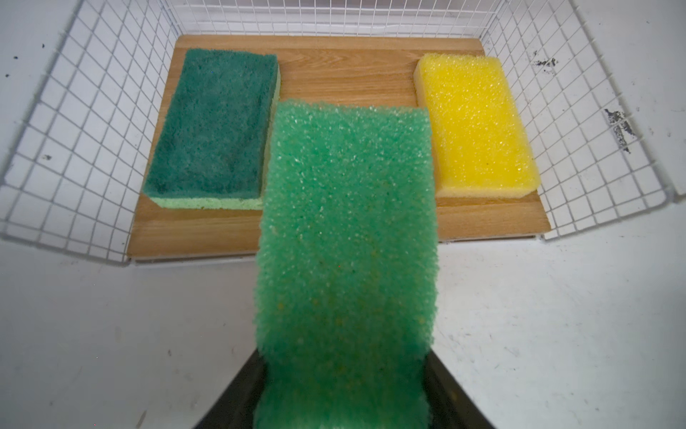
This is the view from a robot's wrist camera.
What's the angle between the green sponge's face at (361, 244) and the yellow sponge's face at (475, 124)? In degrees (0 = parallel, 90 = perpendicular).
2 deg

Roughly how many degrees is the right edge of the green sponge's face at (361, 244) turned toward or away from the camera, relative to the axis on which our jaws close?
away by 3 deg

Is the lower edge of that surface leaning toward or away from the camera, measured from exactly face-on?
toward

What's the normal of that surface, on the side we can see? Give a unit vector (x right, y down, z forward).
[0.07, -0.30, -0.95]

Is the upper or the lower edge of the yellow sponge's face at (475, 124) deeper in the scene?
upper

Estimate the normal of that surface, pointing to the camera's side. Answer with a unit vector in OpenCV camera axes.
[0.06, -0.34, -0.94]

